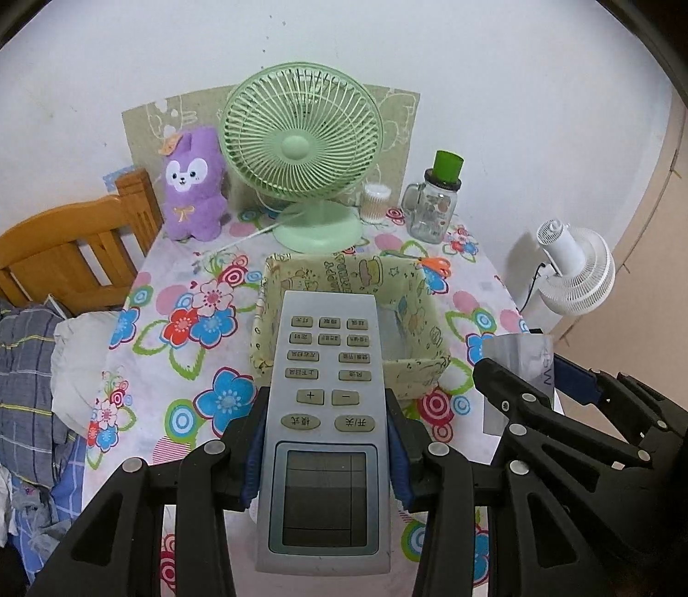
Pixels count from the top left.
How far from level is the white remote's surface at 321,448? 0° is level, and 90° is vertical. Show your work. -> Normal (right, down, forward): [0.08, -0.68, -0.73]
Up: [0.10, -0.66, -0.74]
Result: 2 degrees
